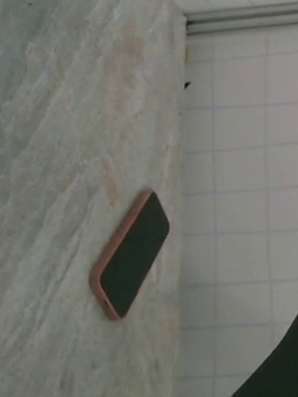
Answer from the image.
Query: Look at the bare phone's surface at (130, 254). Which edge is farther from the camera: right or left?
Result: Right
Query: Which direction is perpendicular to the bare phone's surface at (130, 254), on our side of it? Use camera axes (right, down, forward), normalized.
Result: x=0.87, y=-0.04, z=-0.49
